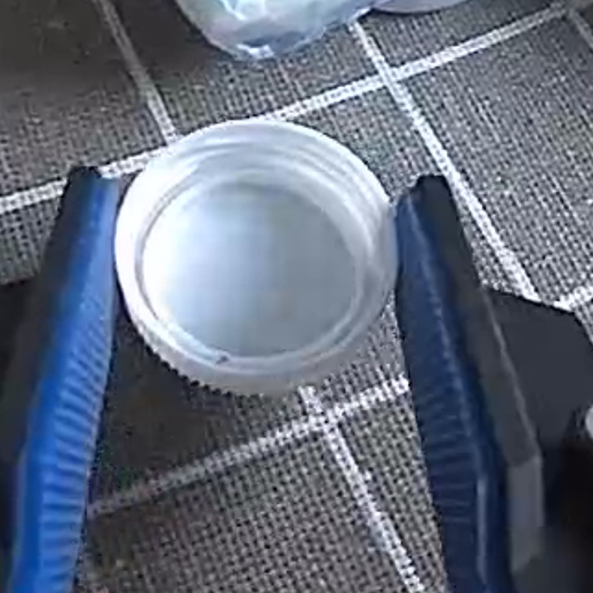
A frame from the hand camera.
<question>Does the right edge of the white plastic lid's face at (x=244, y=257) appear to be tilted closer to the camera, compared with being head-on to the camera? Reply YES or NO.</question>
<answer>NO</answer>
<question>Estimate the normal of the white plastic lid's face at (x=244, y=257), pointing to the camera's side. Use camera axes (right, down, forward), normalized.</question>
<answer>x=0.27, y=0.02, z=-0.96</answer>
